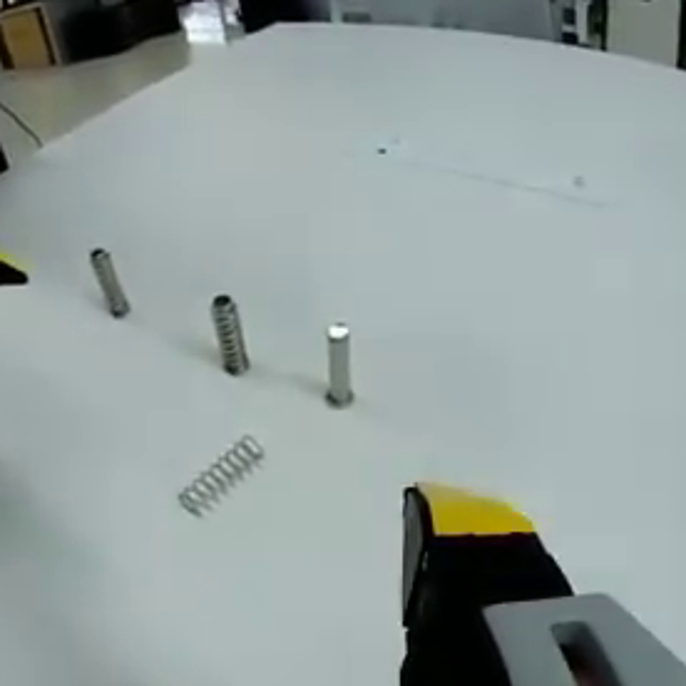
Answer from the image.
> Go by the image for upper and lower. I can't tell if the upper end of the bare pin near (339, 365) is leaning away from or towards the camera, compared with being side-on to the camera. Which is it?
Towards the camera
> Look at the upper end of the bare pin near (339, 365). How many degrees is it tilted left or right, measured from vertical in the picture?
1 degree left
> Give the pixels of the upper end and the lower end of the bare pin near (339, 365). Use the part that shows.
(338, 323) and (339, 406)
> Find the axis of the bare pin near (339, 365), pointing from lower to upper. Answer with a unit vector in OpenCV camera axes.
(-0.02, -0.70, -0.72)
